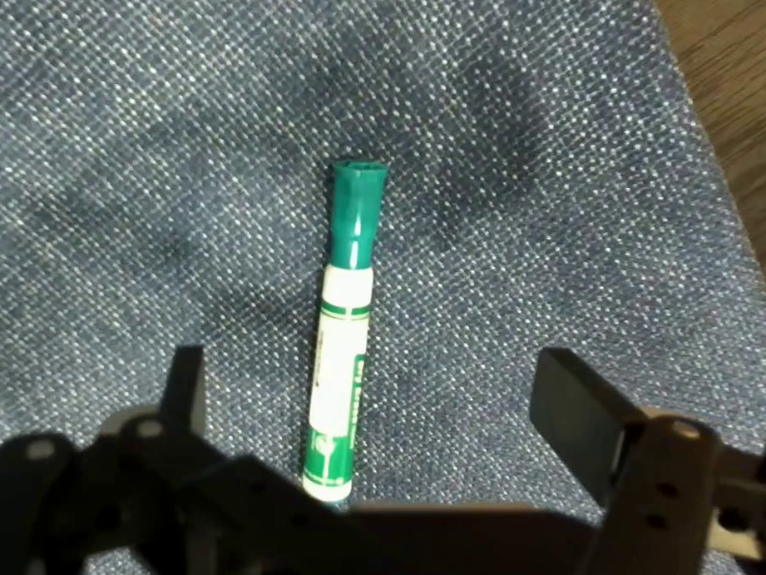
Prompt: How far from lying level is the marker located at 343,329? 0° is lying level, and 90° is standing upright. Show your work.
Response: Ends: upper 362,161; lower 324,501
Axis, lower to upper (right, down, forward): [0.12, -0.93, -0.34]
Up: [0.24, 0.38, -0.89]
Result: 1 degree.

